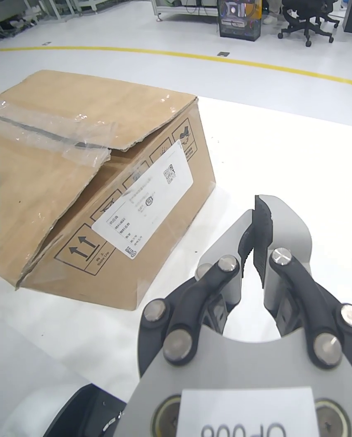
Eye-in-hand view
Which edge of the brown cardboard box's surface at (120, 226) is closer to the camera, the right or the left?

the left edge

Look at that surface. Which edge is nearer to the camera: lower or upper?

the upper edge

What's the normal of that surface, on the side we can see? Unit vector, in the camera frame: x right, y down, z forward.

[0.78, 0.34, -0.52]

